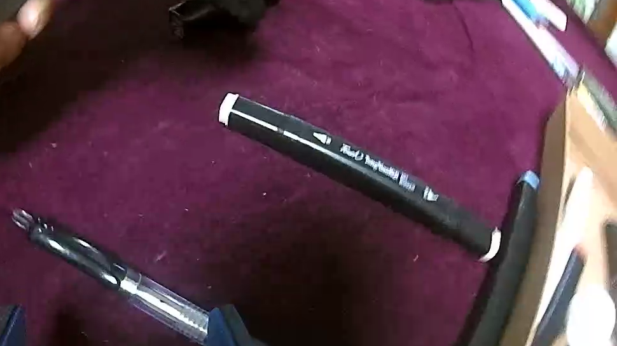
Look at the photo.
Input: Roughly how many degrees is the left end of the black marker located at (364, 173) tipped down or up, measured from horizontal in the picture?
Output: 29° up
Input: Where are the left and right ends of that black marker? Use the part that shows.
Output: (221, 104) and (495, 256)
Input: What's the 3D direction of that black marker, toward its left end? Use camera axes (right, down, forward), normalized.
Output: x=-0.90, y=-0.43, z=-0.01
